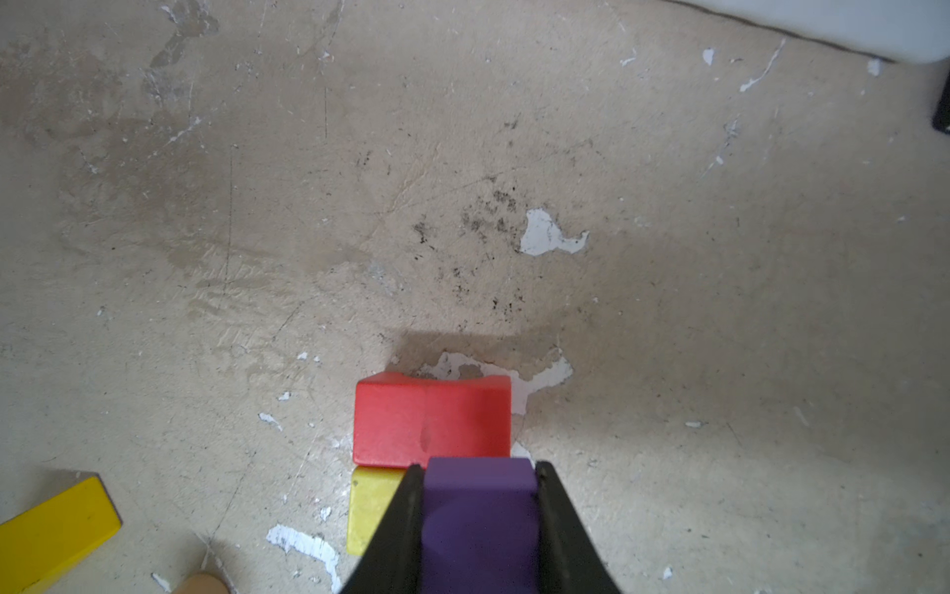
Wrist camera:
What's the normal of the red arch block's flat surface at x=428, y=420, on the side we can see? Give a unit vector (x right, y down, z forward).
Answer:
x=-0.08, y=-0.07, z=-0.99
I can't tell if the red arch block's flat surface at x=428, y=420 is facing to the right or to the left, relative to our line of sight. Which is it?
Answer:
To the left.
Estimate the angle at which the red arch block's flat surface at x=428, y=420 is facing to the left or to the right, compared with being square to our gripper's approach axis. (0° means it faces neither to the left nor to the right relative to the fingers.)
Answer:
6 deg to the left.
